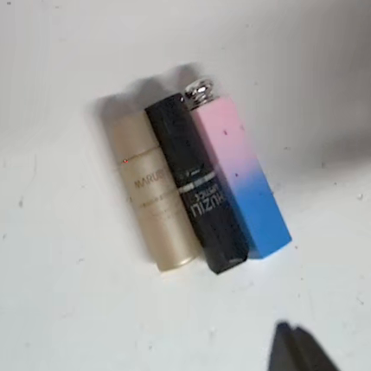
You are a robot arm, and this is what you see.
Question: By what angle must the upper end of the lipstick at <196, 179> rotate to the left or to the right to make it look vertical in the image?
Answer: Turn it right by 23 degrees

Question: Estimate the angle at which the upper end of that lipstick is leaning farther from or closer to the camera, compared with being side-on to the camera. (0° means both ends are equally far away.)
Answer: Closer by 4 degrees

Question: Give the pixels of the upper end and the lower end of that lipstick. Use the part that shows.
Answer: <163, 99> and <233, 266>

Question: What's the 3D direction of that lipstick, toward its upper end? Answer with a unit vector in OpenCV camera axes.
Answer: [-0.40, -0.91, -0.08]

